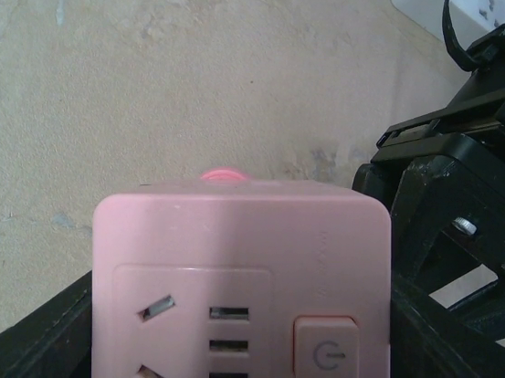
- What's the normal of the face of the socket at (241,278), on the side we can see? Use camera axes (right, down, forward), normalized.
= x=0.05, y=0.04, z=-1.00
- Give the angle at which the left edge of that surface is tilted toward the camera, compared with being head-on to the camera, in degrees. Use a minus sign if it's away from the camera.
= 1
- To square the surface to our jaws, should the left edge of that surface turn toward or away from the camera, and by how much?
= Turn it away from the camera by 1 deg.
